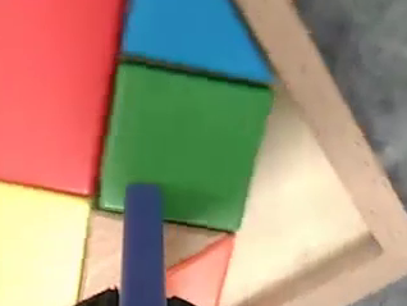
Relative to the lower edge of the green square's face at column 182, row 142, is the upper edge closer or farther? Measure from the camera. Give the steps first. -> Normal (right, down, forward): [0.01, 0.29, -0.96]
Result: closer
